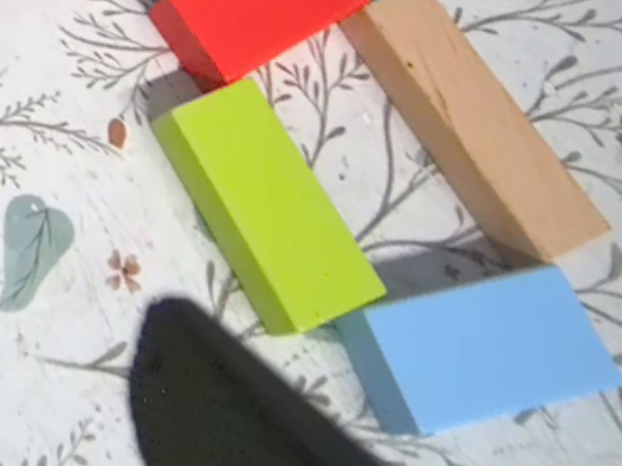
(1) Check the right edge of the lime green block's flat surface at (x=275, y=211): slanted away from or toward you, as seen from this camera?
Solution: Away.
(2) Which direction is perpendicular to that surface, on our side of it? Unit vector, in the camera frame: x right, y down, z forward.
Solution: x=0.49, y=-0.20, z=-0.85
